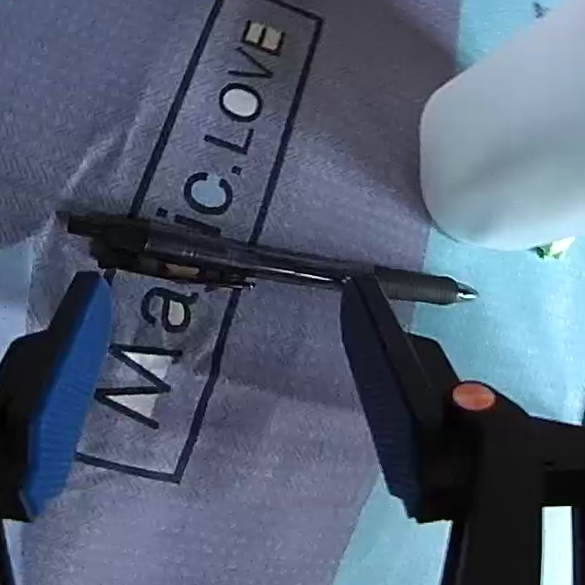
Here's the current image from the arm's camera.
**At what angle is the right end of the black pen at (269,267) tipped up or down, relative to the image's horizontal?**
7 deg down

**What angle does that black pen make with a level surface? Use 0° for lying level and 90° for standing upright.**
1 deg

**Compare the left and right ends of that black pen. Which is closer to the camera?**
left

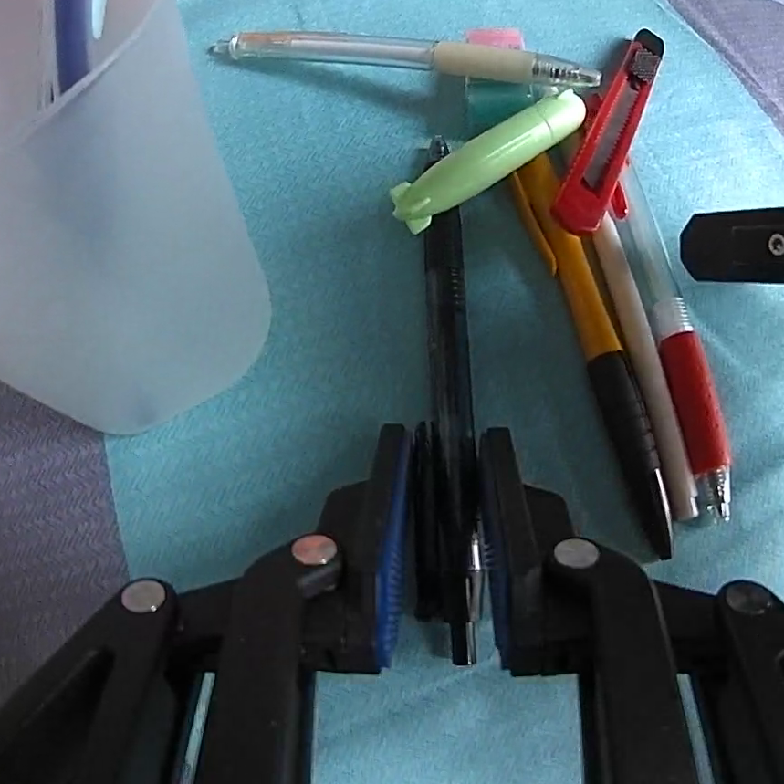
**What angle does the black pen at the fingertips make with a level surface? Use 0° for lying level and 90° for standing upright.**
3 deg

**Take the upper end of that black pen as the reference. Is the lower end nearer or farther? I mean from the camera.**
nearer

